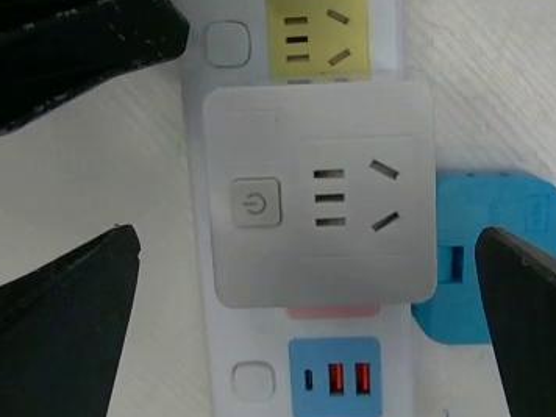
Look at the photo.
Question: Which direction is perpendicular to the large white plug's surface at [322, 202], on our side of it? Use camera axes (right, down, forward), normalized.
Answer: [-0.14, 0.26, -0.95]

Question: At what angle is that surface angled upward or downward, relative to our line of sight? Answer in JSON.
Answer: {"direction": "down", "degrees": 15}

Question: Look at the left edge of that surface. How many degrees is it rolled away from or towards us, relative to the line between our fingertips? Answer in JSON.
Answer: {"direction": "away", "degrees": 5}

